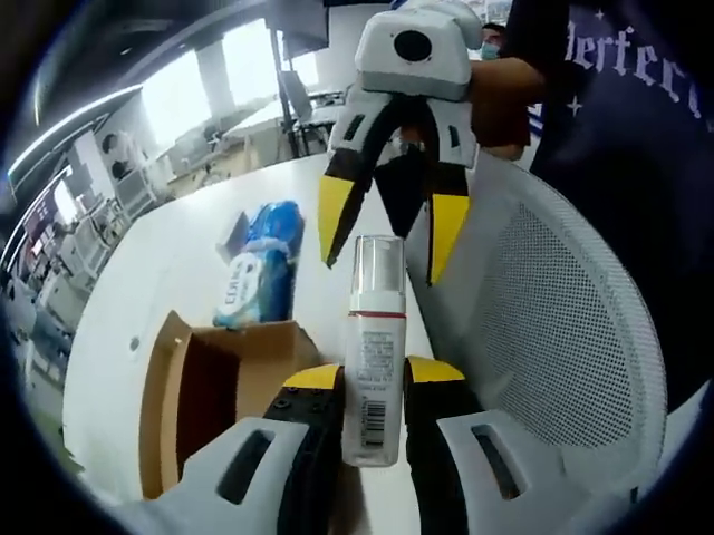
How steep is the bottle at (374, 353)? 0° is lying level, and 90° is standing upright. 23 deg
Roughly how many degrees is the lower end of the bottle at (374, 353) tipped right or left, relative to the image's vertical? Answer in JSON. {"direction": "left", "degrees": 2}
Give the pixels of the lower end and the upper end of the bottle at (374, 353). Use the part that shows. (370, 467) and (377, 236)
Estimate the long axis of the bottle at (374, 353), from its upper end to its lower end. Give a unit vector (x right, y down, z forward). x=-0.04, y=0.95, z=-0.31
